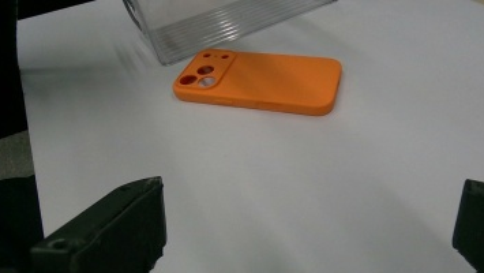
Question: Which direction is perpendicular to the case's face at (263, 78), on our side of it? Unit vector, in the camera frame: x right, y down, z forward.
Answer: (-0.16, -0.69, -0.70)

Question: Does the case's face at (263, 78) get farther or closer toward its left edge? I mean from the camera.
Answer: Farther

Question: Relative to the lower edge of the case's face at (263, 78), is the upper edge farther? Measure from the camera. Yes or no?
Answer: Yes

